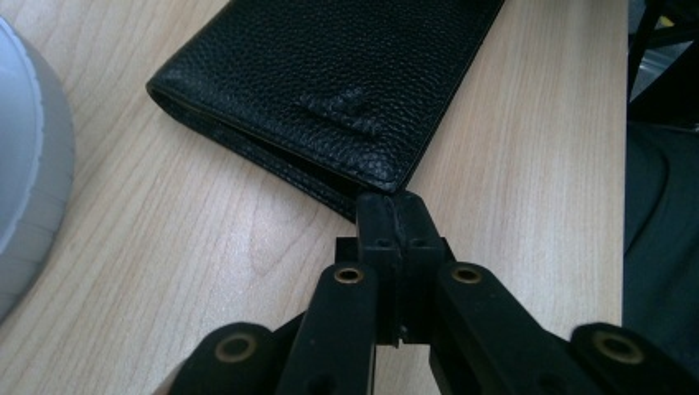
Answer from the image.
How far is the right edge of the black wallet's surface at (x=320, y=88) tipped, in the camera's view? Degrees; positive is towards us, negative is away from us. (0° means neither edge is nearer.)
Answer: -6
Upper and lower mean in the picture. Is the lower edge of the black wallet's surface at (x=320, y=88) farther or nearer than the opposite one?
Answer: nearer
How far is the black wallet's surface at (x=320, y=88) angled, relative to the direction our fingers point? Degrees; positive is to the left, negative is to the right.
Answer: -11
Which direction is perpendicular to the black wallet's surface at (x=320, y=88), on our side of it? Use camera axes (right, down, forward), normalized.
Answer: x=0.15, y=-0.37, z=-0.92
